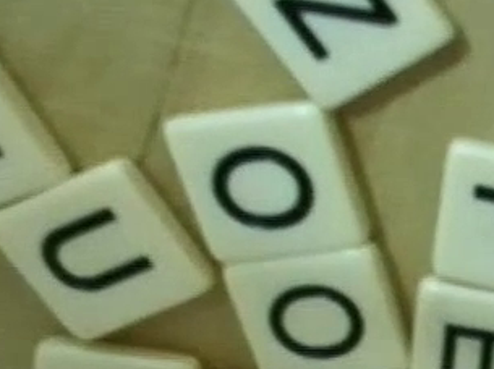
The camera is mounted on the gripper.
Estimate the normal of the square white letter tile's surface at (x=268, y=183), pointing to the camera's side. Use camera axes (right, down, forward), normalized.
x=-0.35, y=0.32, z=-0.88
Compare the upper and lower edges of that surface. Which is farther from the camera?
lower
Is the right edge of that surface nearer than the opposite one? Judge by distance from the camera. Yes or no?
yes
